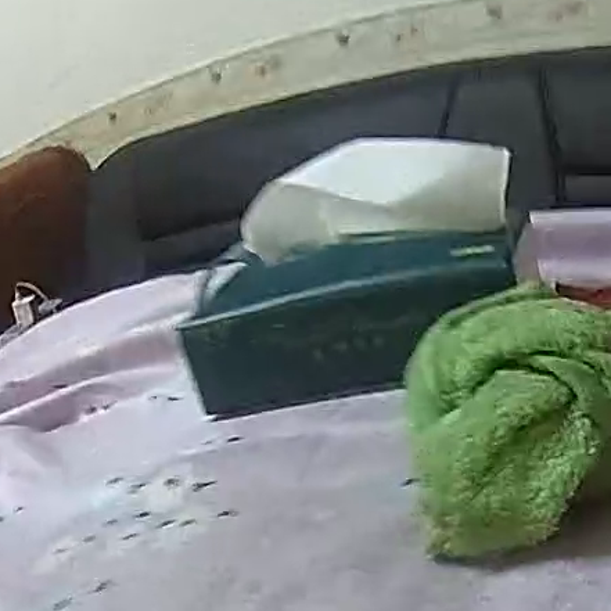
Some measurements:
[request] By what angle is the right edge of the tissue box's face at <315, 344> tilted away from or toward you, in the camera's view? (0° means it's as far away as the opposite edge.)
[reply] toward by 18 degrees
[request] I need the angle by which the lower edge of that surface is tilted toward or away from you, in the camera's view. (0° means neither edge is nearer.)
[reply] away by 18 degrees
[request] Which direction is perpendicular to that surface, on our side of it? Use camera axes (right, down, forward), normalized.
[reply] [-0.31, 0.25, -0.92]
